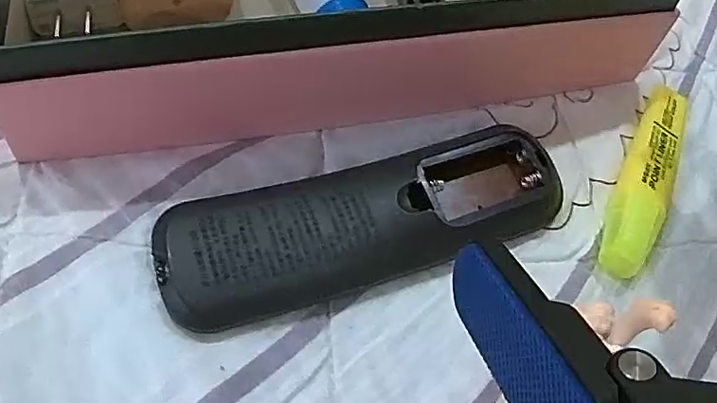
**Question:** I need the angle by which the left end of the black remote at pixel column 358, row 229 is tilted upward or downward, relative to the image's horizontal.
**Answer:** downward by 18 degrees

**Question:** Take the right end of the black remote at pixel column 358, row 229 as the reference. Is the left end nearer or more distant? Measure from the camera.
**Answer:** nearer

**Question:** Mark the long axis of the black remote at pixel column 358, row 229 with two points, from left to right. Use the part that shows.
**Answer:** column 156, row 285 and column 554, row 157

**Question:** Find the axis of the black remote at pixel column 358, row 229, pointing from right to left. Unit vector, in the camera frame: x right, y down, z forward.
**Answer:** x=-0.90, y=0.27, z=-0.34

